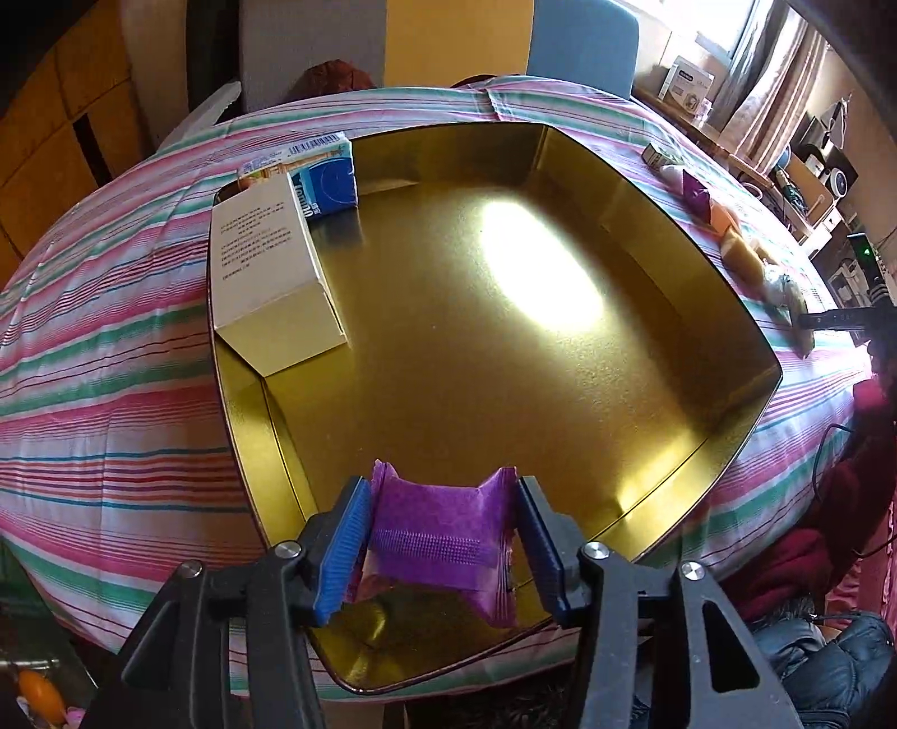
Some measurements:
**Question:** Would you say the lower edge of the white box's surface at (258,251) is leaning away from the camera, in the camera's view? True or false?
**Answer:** false

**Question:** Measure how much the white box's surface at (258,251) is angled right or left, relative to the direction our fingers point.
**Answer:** 2 degrees right

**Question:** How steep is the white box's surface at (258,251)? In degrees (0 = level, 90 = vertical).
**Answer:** 4 degrees

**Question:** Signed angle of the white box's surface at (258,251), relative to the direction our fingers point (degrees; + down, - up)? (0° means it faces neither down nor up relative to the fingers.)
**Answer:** -35

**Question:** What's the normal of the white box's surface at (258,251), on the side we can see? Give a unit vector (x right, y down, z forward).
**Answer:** (0.06, -0.41, -0.91)

